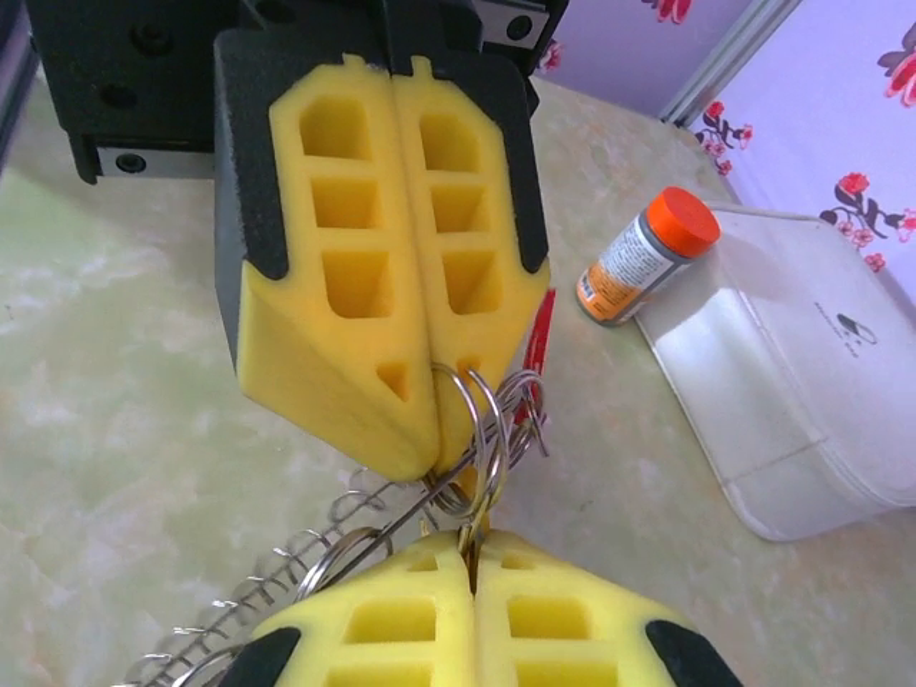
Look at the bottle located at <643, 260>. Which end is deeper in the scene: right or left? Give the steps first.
Ends: right <702, 202>; left <587, 314>
Axis, left to right (right, down, forward): [0.43, -0.54, -0.73]
Result: Left.
